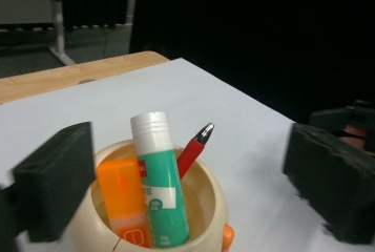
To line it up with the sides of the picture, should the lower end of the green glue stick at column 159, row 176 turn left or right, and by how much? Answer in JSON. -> {"turn": "left", "degrees": 10}
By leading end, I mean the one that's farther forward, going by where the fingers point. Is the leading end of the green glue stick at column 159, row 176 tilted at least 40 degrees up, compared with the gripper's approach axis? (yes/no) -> Yes.
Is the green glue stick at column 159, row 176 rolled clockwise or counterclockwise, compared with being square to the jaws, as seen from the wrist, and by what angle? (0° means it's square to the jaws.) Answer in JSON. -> {"direction": "counterclockwise", "degrees": 11}
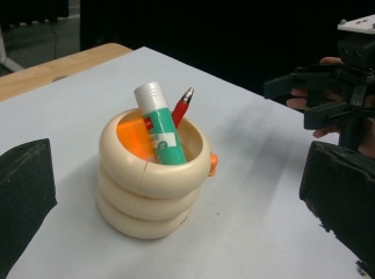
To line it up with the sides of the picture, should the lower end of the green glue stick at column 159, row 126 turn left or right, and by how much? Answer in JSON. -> {"turn": "left", "degrees": 18}
